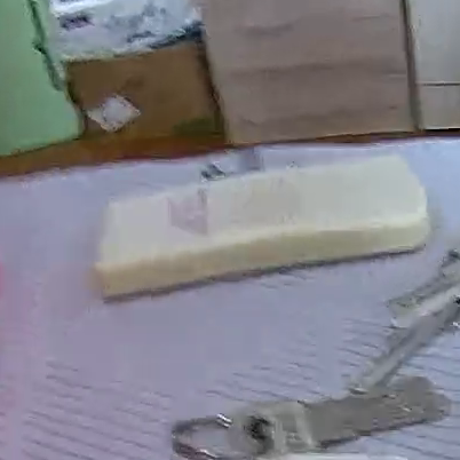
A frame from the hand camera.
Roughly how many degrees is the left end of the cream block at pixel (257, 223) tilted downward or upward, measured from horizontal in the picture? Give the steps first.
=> Ends: left (90, 261); right (427, 196)
Result: 11 deg downward
